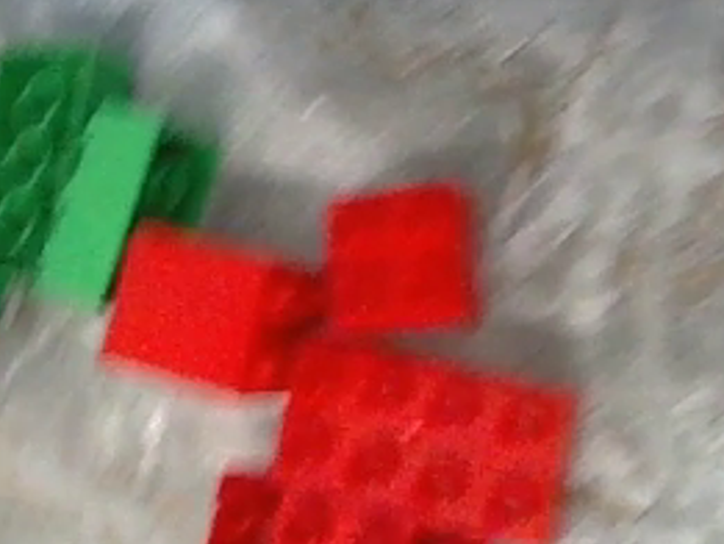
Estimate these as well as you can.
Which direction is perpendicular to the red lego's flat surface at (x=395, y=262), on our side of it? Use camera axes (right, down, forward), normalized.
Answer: [-0.35, -0.06, -0.93]
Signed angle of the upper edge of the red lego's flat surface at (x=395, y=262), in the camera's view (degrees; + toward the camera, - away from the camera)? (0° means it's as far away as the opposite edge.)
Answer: -4
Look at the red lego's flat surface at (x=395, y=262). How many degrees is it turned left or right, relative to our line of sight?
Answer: 19° left
